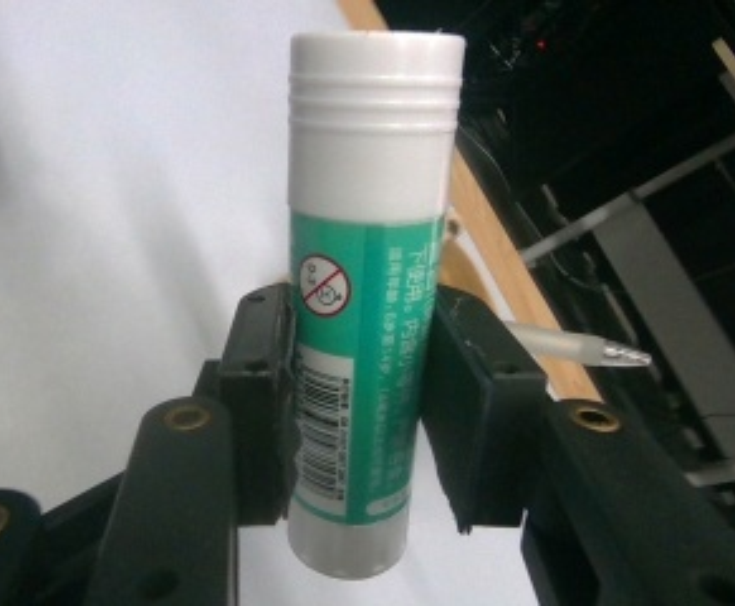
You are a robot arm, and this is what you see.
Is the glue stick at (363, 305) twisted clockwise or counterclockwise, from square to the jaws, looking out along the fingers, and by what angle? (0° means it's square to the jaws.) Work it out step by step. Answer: Ends: lower (346, 578); upper (379, 33)
Axis, upper to lower (right, down, forward): [-0.06, 0.94, 0.34]
Fingers: [-0.12, -0.31, 0.94]
Result: clockwise by 1°
